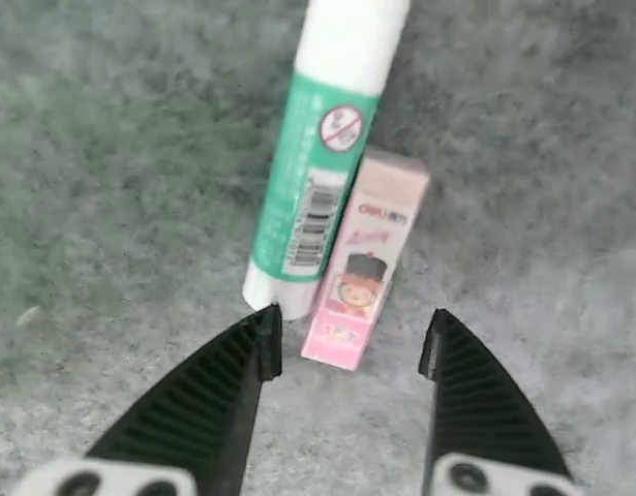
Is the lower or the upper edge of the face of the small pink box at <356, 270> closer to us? Upper.
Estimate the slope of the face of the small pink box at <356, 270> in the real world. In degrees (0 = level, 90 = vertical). 4°.
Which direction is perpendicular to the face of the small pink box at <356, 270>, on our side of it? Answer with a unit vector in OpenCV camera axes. x=-0.04, y=0.49, z=-0.87
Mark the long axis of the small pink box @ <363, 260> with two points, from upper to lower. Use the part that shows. <399, 154> and <328, 365>
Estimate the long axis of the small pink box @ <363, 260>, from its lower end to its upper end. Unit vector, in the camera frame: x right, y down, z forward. x=0.23, y=-0.85, z=-0.48
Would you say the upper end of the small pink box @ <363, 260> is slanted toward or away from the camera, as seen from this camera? Toward.
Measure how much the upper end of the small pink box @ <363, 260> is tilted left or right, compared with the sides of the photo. 19° right.
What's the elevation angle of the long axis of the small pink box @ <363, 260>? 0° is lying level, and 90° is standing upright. 2°.
